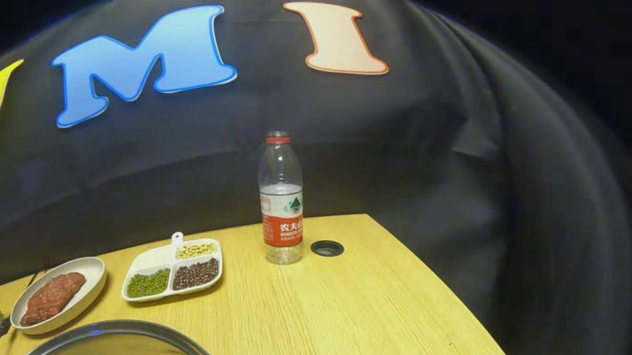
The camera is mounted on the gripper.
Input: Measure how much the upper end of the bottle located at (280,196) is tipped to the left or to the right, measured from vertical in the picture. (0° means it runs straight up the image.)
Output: Left by 5°.
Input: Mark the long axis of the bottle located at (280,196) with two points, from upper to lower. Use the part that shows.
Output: (274,131) and (285,263)
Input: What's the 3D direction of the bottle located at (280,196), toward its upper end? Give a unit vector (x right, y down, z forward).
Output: (-0.03, -1.00, -0.03)
